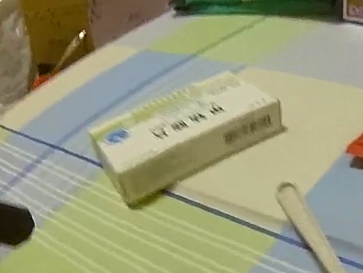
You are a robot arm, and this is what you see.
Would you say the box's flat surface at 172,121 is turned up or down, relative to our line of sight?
up
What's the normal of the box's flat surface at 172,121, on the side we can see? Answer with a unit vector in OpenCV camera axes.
(-0.20, -0.82, -0.53)
